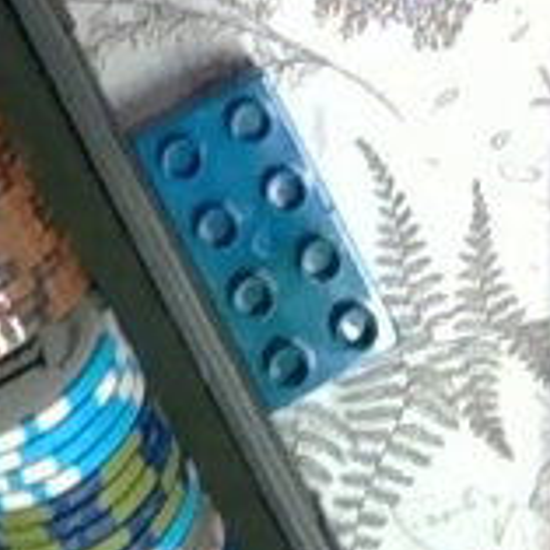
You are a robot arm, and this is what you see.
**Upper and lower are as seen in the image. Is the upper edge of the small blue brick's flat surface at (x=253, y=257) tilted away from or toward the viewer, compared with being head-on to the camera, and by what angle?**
14° toward the viewer

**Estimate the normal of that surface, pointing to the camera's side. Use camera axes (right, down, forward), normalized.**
[0.12, 0.26, -0.96]

